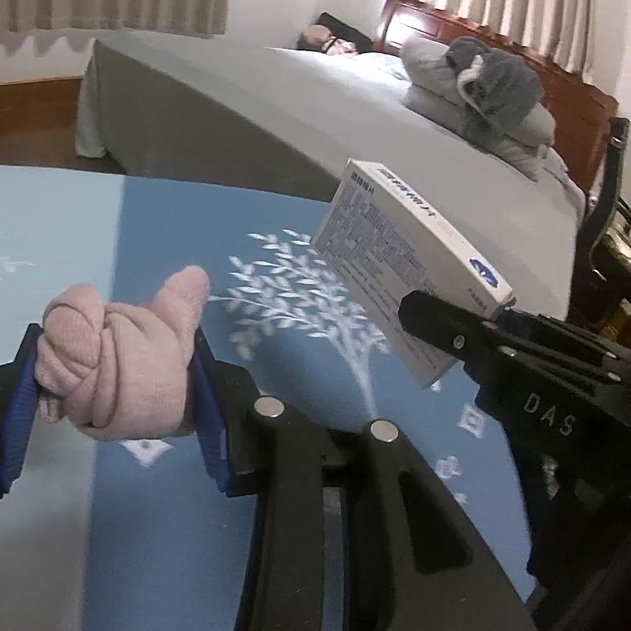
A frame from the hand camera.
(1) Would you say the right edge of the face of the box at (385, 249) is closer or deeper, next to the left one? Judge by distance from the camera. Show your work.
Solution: Normal (right, down, forward): x=-0.72, y=0.18, z=-0.67
Result: closer
